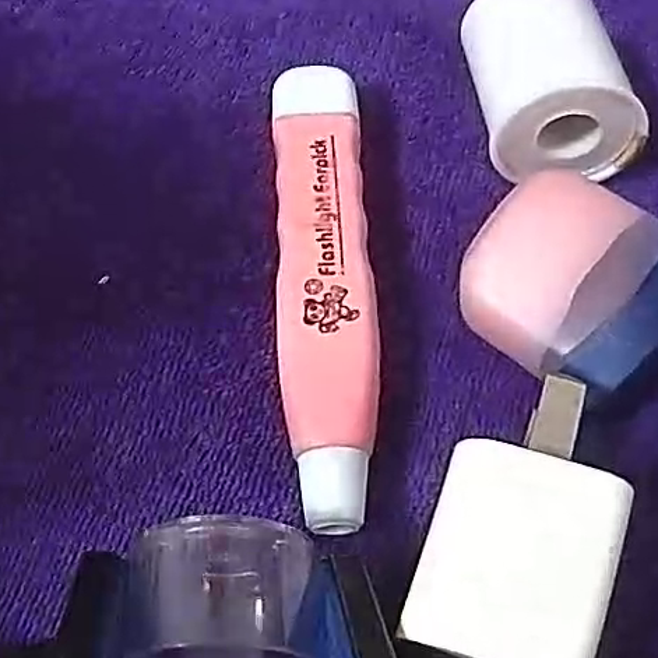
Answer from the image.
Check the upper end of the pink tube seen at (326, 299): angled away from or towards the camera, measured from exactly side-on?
away

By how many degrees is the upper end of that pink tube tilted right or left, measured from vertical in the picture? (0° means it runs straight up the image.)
left by 3 degrees

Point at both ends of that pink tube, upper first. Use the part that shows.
(312, 66) and (334, 534)

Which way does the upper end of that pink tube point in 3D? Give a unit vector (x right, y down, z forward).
x=-0.04, y=-0.90, z=0.44

